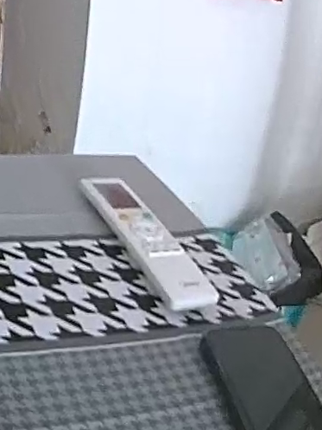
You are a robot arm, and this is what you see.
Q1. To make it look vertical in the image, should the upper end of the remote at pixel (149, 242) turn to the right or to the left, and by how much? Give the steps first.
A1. Ends: upper (88, 172); lower (205, 315)
Result: Turn it right by 39°

